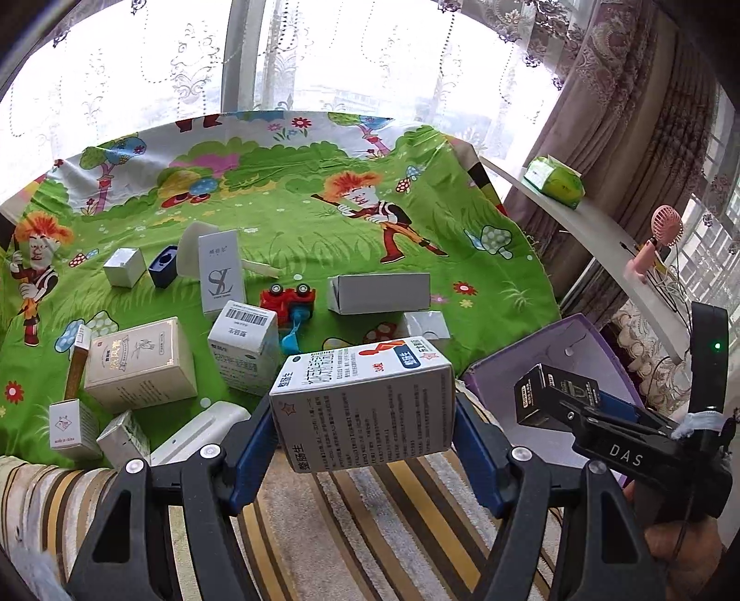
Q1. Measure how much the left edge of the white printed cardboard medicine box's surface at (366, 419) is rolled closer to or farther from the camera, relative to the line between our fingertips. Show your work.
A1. Normal (right, down, forward): [0.15, 0.09, -0.98]
Line between the fingertips: [1.00, 0.01, 0.03]
Result: closer to the camera by 7 degrees

